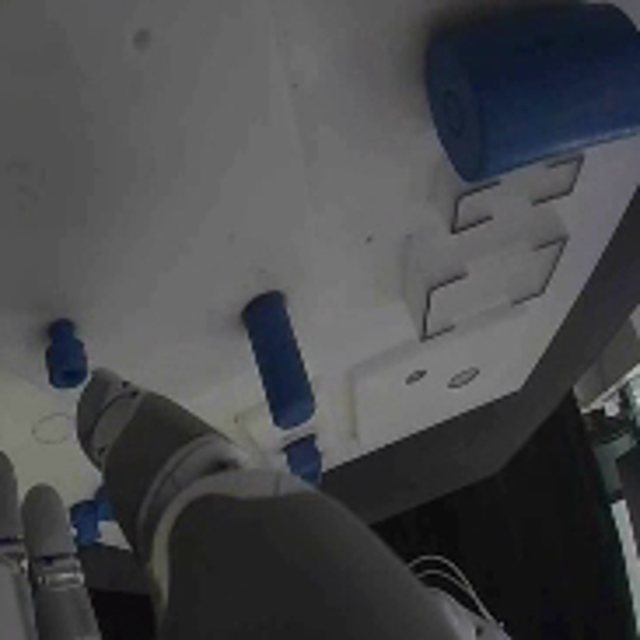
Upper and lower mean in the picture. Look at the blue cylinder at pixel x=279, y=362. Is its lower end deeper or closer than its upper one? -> closer
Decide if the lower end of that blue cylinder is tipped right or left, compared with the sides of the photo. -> right
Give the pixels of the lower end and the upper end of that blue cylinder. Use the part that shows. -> x=298, y=427 and x=259, y=297
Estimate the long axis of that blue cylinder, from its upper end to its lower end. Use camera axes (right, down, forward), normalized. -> (0.35, 0.83, -0.44)
